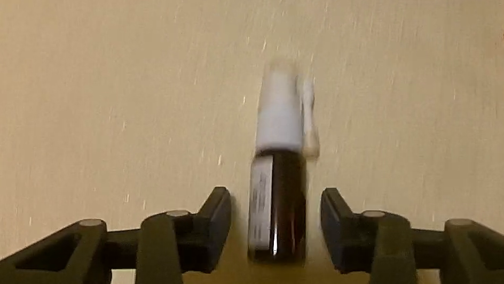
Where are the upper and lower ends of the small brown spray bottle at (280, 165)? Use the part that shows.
(288, 66) and (272, 263)
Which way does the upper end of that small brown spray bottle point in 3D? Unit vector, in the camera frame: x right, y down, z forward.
[0.11, -0.90, 0.41]
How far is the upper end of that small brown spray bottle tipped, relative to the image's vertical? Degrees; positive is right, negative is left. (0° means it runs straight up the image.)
5
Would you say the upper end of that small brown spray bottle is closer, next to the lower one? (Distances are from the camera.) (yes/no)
No.
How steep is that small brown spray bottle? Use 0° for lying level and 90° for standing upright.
8 degrees.
